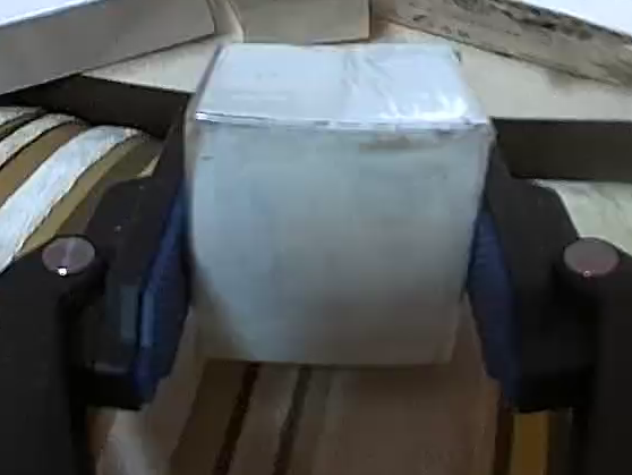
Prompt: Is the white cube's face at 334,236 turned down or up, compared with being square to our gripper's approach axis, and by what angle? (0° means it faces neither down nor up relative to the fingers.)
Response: 9° up

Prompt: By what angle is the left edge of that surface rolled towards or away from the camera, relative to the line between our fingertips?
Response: 2° away from the camera

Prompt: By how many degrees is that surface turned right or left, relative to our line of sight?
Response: 2° left

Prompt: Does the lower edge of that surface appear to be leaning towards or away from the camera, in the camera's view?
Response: away from the camera

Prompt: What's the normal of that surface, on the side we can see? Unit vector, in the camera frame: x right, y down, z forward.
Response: x=-0.05, y=0.51, z=-0.86

